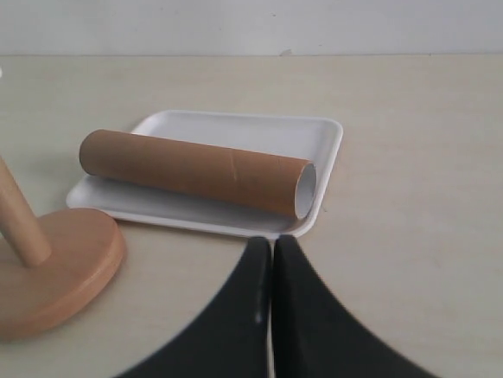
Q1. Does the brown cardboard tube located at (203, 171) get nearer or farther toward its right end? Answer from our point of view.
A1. Nearer

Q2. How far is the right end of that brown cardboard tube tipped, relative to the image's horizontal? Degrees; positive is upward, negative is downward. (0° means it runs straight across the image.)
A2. -11

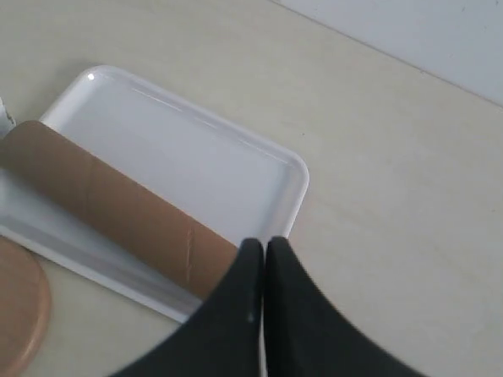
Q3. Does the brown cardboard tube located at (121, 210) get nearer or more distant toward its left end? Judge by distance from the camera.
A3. More distant

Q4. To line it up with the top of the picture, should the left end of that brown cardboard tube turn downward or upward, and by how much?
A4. Turn it 34 degrees downward

